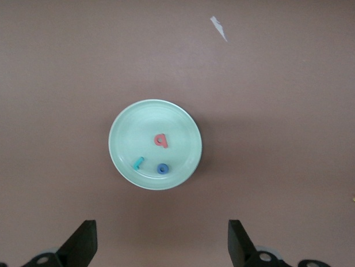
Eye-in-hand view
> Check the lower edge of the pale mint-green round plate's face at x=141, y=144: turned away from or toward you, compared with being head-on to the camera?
Away from me.
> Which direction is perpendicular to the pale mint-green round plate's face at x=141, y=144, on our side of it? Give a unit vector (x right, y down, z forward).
[-0.05, 0.19, -0.98]
